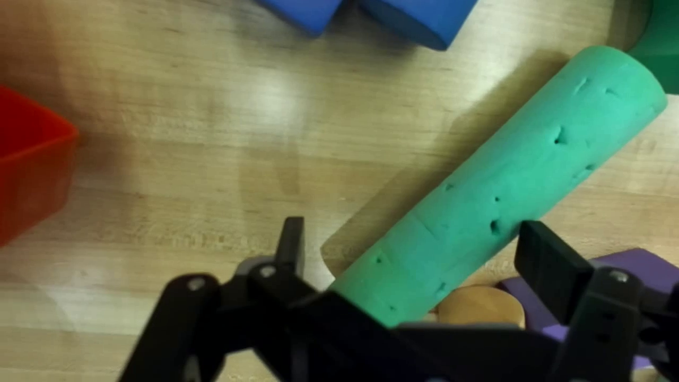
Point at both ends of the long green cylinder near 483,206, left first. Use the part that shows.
353,318 and 644,66
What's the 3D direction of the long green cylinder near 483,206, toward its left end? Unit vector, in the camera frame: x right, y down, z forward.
x=-0.69, y=0.68, z=0.24
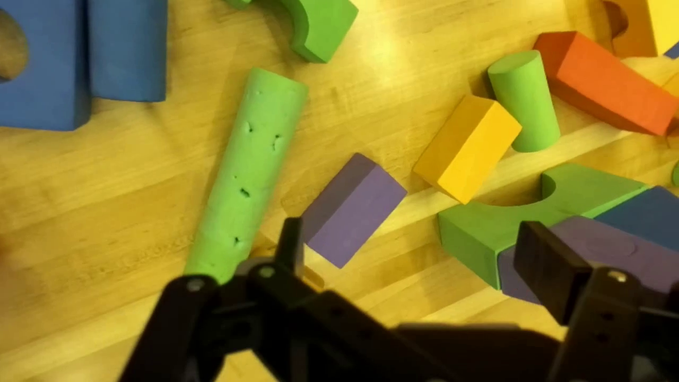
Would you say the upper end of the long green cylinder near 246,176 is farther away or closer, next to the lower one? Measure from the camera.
Closer.
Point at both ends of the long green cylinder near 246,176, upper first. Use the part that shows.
283,76 and 207,280
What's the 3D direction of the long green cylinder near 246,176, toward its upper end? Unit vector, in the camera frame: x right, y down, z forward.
x=0.38, y=-0.91, z=-0.17
